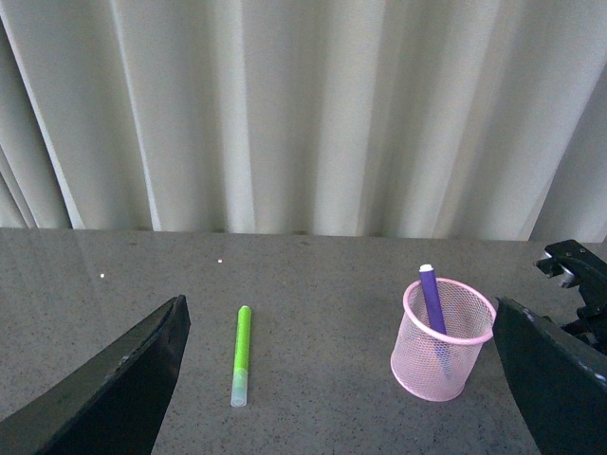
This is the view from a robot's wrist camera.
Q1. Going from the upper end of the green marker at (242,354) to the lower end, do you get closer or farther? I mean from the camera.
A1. closer

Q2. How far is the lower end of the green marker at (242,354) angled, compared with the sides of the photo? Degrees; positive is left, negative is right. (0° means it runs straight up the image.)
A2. 4

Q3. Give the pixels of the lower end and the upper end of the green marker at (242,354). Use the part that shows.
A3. (238,406) and (245,305)

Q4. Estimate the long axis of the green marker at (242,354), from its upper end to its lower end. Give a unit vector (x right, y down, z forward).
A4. (0.08, 0.52, -0.85)

